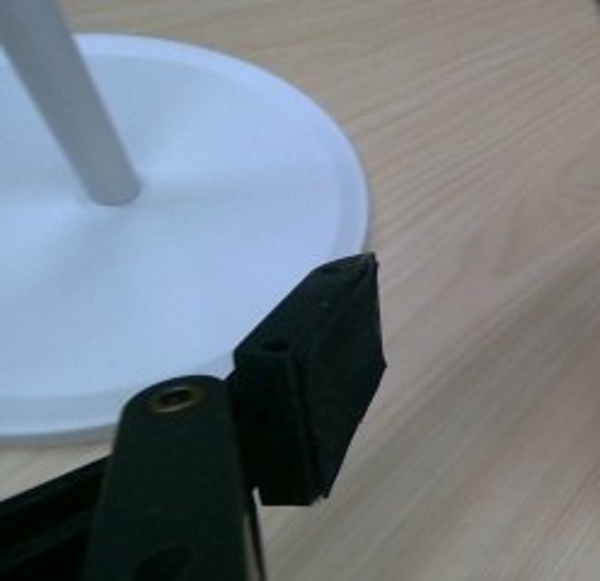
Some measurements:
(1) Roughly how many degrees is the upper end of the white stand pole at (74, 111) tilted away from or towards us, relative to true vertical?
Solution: 2 deg away from us
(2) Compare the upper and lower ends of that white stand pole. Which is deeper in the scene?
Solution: the lower end
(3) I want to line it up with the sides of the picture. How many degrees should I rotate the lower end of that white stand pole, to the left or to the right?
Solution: turn it 26 deg to the left
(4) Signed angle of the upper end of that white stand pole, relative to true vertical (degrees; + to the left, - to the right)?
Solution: 3
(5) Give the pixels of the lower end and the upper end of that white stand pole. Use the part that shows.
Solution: (119, 204) and (19, 0)
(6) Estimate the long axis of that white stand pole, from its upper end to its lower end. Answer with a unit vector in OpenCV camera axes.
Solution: (0.04, 0.55, 0.83)
